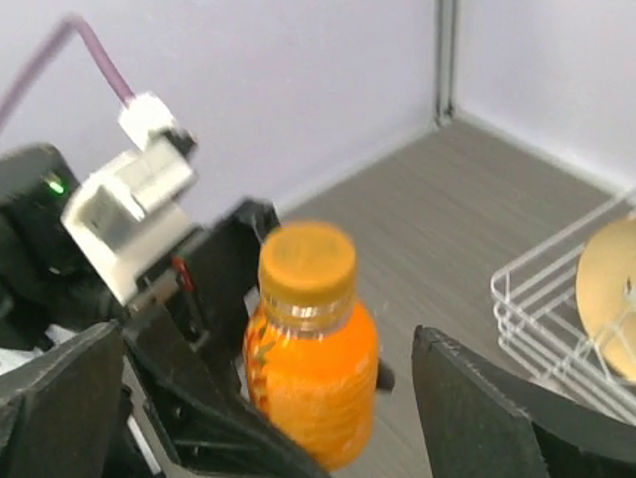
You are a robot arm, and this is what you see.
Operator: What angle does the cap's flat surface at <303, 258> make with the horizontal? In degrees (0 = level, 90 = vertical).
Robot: 9 degrees
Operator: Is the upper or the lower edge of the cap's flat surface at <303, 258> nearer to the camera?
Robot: Lower
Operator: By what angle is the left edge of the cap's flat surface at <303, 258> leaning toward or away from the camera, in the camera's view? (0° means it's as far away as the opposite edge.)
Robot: Toward by 1 degree
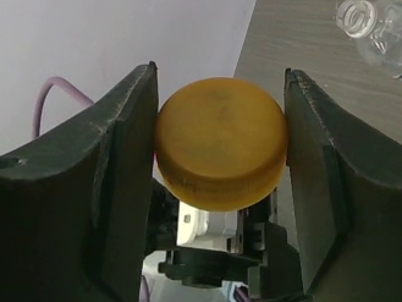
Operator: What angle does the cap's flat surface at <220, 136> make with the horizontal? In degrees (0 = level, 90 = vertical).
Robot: 59 degrees
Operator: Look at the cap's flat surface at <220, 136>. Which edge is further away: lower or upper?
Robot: Upper
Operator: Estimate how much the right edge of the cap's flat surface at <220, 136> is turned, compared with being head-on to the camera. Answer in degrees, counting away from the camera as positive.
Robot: 0
